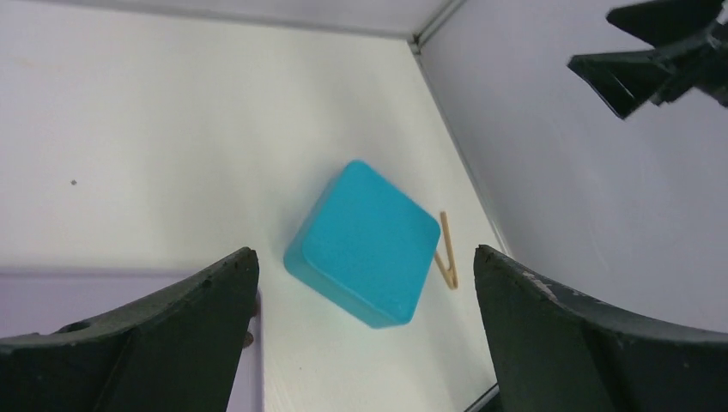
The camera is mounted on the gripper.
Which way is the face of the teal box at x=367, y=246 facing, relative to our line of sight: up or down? up
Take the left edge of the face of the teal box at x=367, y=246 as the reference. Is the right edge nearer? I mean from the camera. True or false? false
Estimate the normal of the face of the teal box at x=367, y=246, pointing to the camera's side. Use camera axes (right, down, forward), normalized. x=0.51, y=-0.35, z=-0.79
